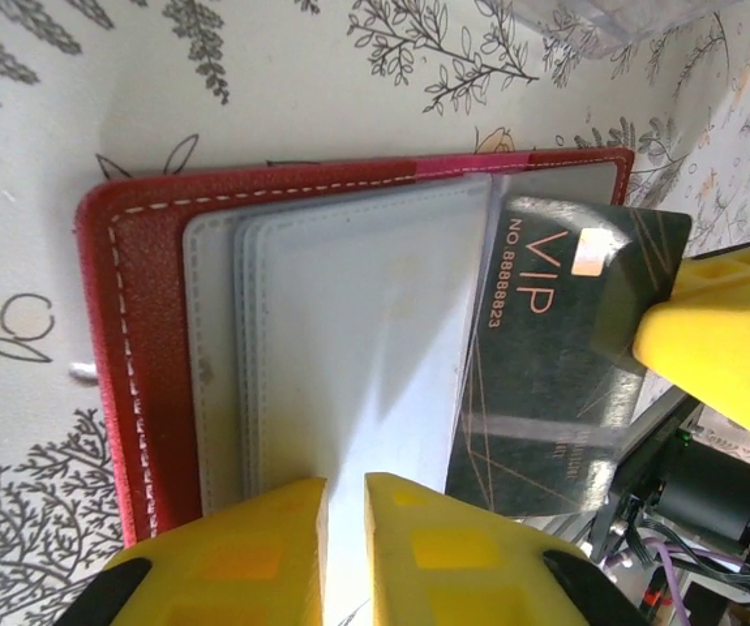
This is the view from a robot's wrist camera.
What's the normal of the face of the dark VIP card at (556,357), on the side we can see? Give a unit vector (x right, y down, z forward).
(0.28, 0.31, -0.91)
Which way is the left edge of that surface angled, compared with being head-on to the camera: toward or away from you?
toward me
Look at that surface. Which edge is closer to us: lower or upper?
the upper edge
